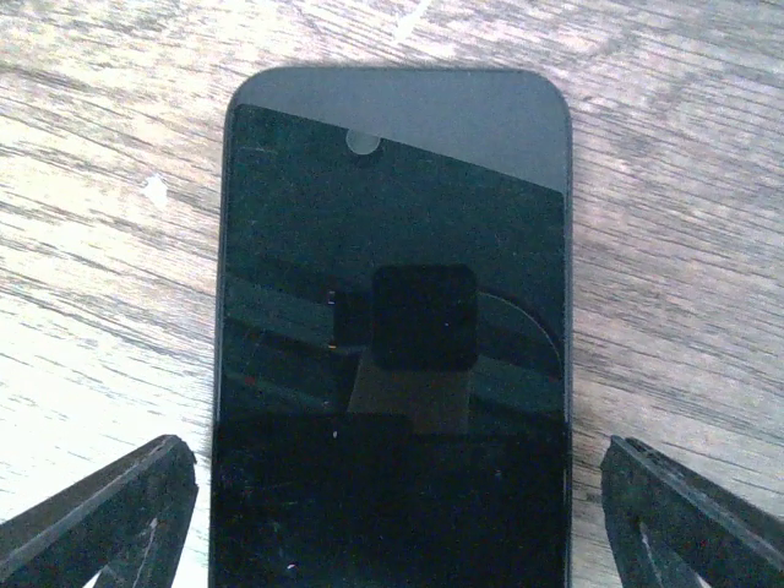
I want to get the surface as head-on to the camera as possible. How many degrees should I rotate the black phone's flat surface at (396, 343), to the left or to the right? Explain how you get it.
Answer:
Normal (right, down, forward): x=-0.01, y=-0.03, z=-1.00
Result: 0°.
